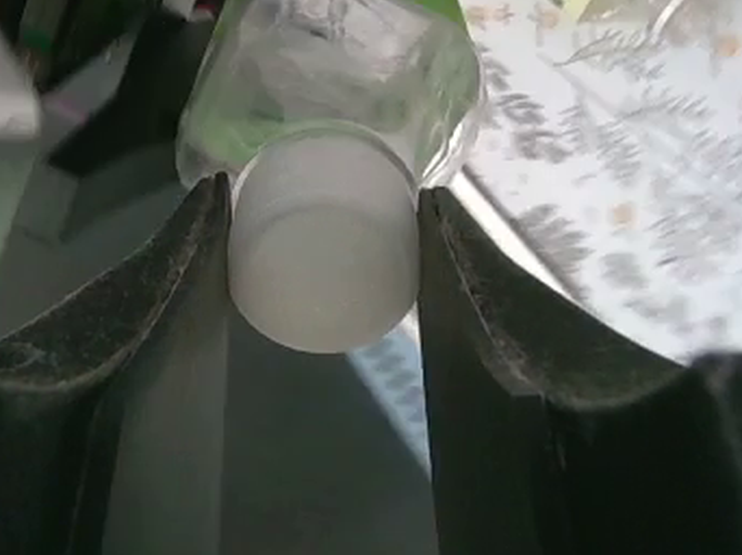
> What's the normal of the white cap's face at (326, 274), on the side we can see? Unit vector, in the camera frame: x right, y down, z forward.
[0.06, 0.44, -0.90]
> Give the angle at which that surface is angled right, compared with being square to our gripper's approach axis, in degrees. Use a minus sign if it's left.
2
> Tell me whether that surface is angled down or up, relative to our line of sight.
down
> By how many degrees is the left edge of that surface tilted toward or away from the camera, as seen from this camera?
1 degree toward the camera
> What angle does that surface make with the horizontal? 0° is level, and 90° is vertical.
39 degrees
